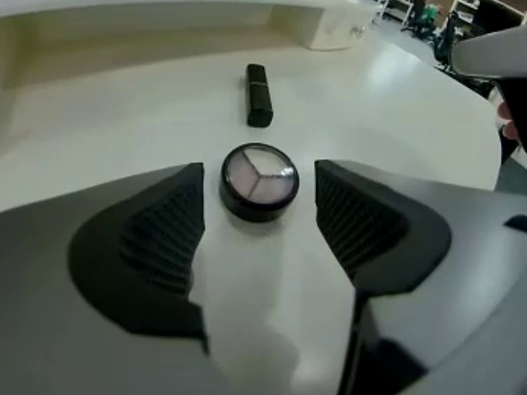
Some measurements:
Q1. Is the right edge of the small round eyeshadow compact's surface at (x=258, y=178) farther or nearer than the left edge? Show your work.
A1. Normal (right, down, forward): [0.21, -0.44, -0.87]
Result: Farther.

